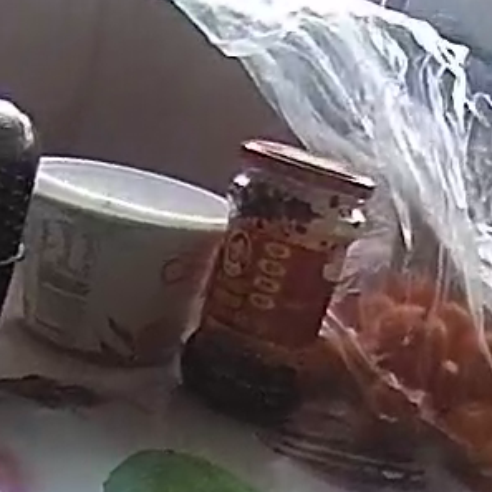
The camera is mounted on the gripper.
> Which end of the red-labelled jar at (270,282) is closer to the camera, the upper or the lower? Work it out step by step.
Ends: upper (314,151); lower (226,415)
Axis, lower to upper (right, down, forward): [0.29, -0.93, -0.23]
Result: Upper.
